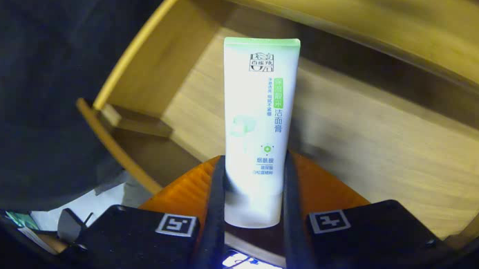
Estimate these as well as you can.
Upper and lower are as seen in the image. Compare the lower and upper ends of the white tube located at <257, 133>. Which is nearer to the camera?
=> The upper end
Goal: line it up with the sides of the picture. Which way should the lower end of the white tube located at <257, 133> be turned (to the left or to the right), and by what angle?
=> Turn it 3° to the right
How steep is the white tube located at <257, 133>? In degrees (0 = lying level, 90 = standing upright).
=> 19°
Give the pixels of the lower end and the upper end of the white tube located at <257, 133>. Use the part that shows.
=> <251, 227> and <261, 37>
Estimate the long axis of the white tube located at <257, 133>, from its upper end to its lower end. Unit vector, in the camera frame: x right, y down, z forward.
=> [-0.03, 0.94, 0.33]
